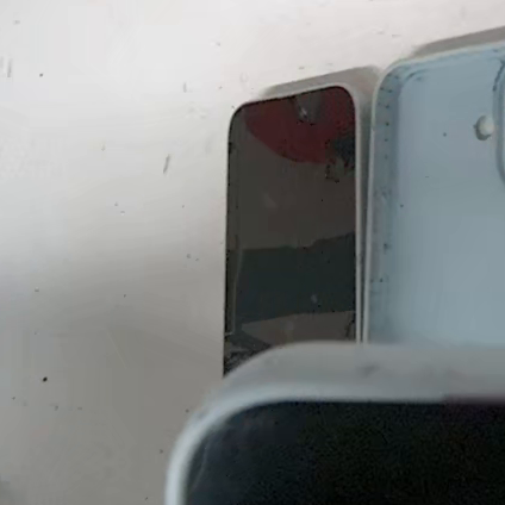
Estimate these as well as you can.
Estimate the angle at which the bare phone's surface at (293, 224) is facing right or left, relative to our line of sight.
48° left
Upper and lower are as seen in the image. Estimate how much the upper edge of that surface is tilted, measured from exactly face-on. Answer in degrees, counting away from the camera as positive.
2
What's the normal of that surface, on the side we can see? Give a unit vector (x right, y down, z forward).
x=-0.77, y=-0.01, z=-0.64
